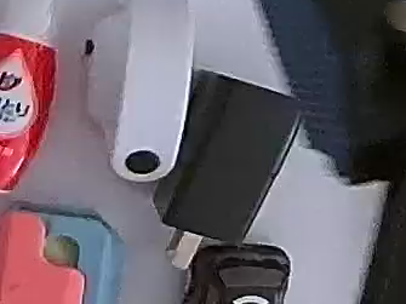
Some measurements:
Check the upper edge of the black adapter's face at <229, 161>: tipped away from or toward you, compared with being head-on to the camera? toward me
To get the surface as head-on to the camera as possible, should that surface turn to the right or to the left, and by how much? turn it 11 degrees to the left
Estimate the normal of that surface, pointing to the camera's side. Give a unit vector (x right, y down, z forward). x=0.14, y=0.22, z=-0.96
